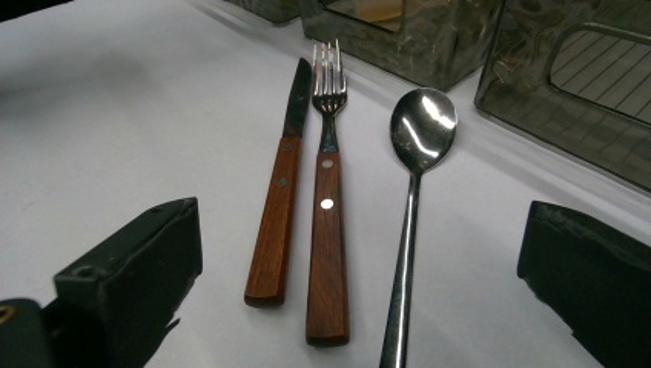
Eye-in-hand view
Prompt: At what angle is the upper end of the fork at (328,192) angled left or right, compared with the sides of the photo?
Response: 1 degree right

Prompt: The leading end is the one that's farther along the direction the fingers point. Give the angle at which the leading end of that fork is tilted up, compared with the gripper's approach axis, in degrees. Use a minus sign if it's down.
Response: 29

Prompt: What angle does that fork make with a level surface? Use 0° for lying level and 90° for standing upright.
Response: 3 degrees

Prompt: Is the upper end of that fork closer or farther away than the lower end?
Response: farther away

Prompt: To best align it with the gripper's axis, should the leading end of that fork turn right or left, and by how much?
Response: turn it 2 degrees left

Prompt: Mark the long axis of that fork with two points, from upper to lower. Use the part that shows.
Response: (332,42) and (325,345)

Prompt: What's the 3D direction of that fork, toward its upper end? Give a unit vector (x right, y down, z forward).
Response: x=0.02, y=-0.72, z=0.69

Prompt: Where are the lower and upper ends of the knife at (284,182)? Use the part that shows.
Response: (263,307) and (305,59)

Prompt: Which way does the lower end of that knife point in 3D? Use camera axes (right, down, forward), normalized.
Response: x=-0.04, y=0.72, z=-0.69

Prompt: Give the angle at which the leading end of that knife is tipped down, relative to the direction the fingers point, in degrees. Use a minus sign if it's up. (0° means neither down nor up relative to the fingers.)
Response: -28

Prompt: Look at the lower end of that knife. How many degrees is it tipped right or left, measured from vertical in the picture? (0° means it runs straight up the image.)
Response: 10 degrees left

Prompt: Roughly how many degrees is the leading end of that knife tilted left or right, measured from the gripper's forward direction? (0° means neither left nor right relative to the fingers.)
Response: 2 degrees right

